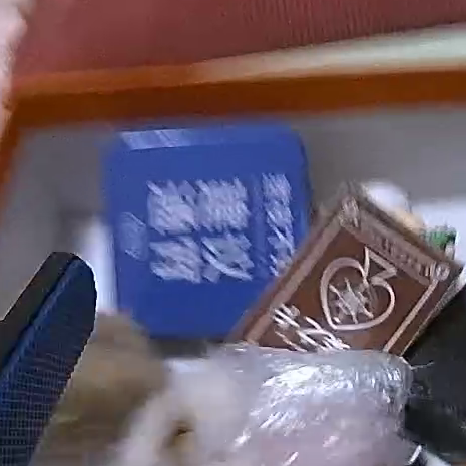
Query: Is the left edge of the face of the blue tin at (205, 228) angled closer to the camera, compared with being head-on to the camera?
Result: No
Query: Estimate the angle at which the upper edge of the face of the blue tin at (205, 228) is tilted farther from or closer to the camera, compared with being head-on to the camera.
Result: Closer by 2 deg
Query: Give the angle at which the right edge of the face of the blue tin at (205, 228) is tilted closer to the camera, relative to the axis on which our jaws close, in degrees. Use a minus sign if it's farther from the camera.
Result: 3
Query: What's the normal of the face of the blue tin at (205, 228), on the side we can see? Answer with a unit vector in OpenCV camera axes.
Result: x=-0.15, y=0.03, z=-0.99
